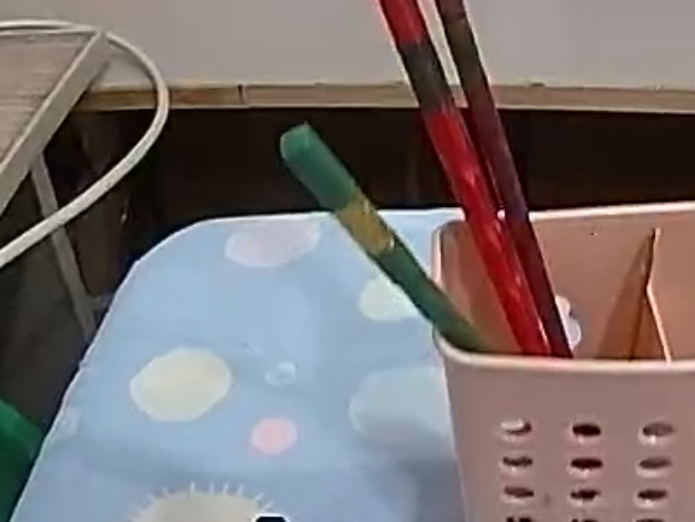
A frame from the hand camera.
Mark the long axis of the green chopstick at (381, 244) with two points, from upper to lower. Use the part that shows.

(286, 131) and (478, 356)

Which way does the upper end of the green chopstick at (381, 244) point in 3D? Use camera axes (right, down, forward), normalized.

[-0.49, -0.53, -0.69]

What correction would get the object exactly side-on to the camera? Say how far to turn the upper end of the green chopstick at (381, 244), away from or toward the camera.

turn it away from the camera by 46 deg

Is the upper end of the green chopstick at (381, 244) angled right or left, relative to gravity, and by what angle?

left by 23 deg

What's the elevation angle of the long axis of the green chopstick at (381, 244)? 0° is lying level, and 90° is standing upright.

65 deg

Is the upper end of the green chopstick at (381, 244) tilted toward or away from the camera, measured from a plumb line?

toward

